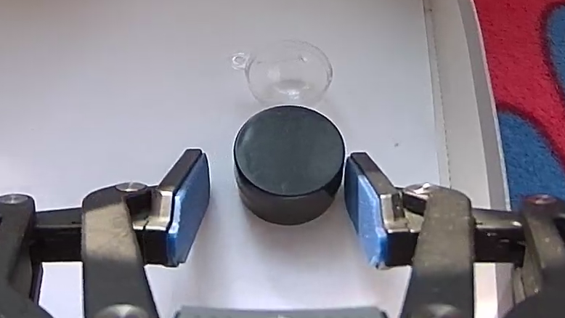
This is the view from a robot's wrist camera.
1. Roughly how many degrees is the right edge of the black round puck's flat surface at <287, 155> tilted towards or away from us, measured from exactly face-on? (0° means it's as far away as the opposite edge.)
Towards us by 2°
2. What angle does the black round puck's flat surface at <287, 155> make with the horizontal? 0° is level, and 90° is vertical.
2°
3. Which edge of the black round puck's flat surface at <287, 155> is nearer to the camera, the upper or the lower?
The lower edge
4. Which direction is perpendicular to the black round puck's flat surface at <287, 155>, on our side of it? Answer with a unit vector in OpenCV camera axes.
(-0.03, -0.52, -0.86)
